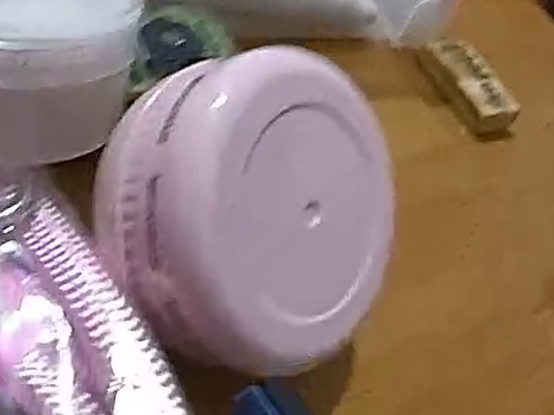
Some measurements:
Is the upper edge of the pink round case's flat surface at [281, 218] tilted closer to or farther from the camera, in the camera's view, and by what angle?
1 degree closer.

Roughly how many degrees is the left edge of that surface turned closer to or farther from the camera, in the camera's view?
44 degrees closer.

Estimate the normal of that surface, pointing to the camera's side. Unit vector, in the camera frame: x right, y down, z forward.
x=0.70, y=0.00, z=-0.72

